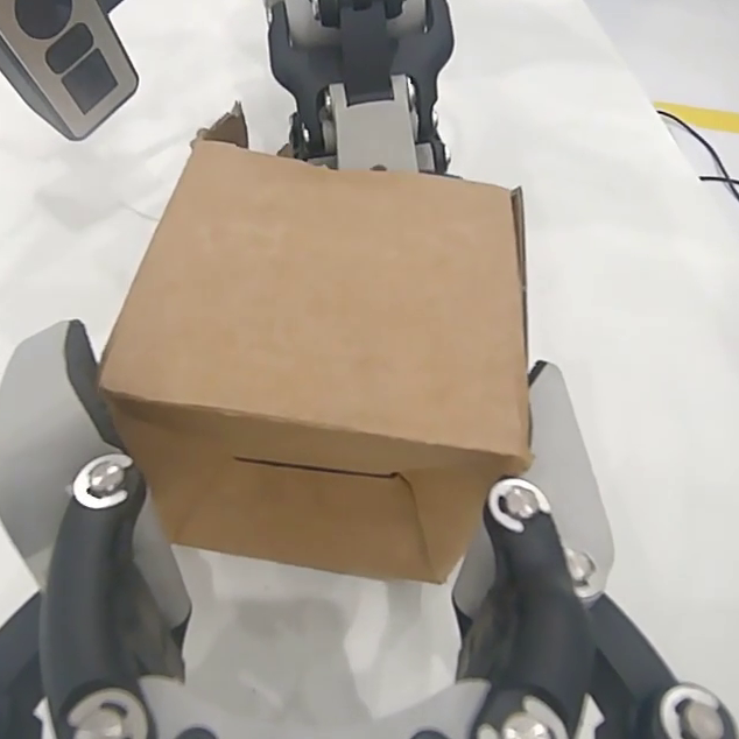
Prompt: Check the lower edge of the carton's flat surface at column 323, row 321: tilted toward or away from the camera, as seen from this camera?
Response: toward

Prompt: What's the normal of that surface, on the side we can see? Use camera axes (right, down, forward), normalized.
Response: x=0.18, y=-0.53, z=-0.83

